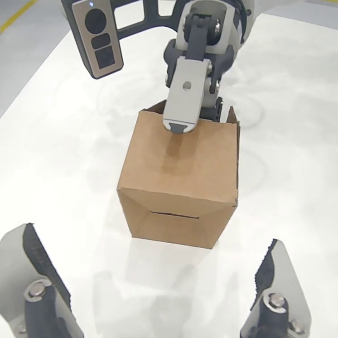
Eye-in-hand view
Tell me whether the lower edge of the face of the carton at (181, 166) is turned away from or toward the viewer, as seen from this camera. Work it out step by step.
Normal (right, down, forward): [0.03, -0.63, -0.78]
Result: Toward

